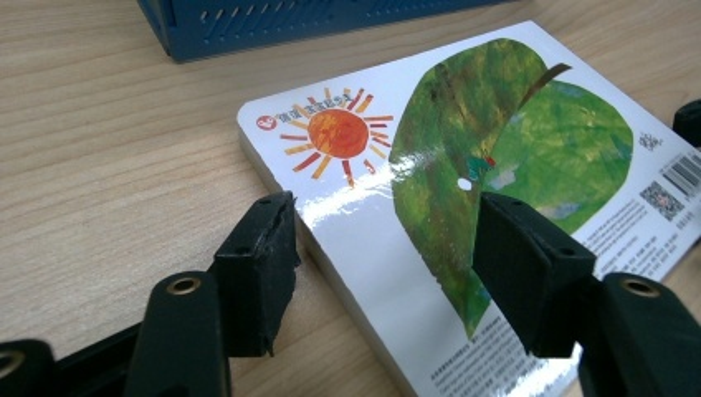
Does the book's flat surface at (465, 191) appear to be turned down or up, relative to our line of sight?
Up.
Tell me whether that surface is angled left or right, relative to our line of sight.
Right.
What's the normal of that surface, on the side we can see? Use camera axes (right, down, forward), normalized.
(0.18, -0.52, -0.84)
